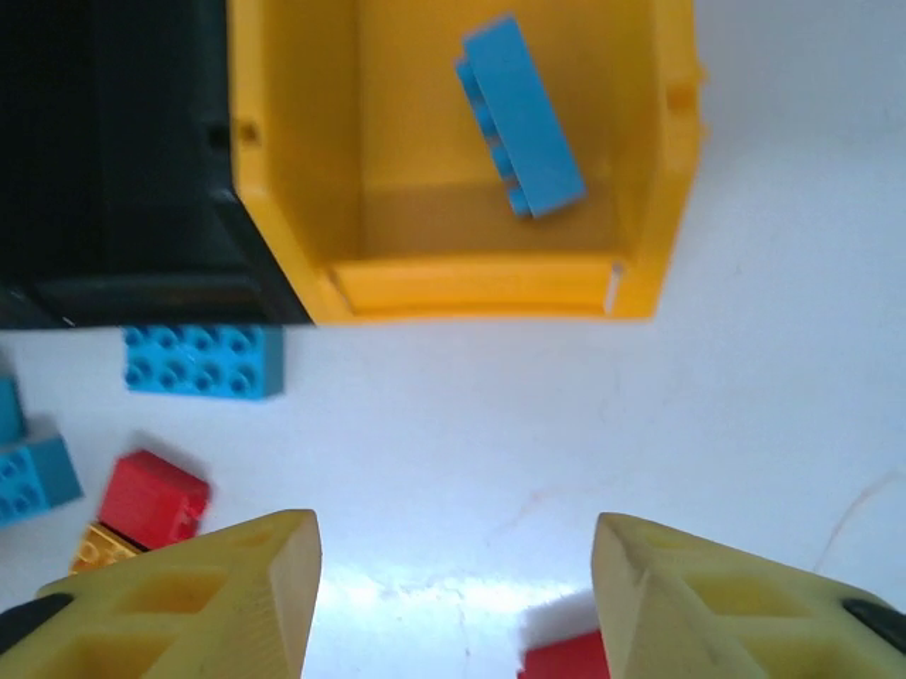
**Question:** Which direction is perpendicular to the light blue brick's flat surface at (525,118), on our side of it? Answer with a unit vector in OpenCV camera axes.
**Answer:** x=-0.12, y=0.08, z=-0.99

